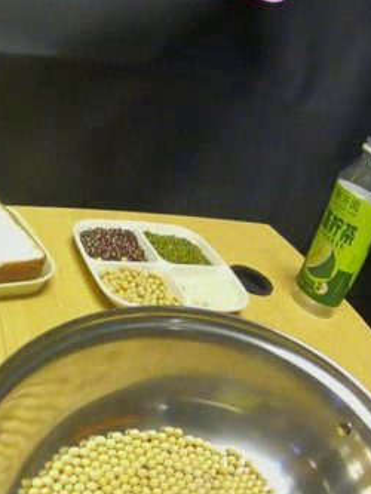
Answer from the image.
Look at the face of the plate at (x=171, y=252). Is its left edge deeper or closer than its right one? closer
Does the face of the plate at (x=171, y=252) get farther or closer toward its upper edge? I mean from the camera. farther
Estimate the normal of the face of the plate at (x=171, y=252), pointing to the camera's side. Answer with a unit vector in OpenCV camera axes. (0.33, -0.85, -0.42)
